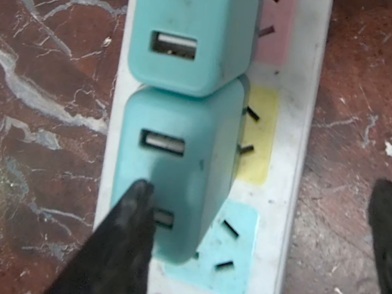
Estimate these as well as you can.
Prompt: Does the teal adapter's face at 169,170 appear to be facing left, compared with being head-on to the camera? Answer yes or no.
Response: Yes.

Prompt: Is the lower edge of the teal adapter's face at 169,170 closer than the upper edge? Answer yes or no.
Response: No.

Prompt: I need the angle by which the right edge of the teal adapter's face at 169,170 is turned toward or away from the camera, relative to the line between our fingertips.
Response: Toward the camera by 11 deg.

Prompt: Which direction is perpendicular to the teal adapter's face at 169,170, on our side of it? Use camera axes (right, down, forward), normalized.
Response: x=-0.32, y=0.35, z=-0.88

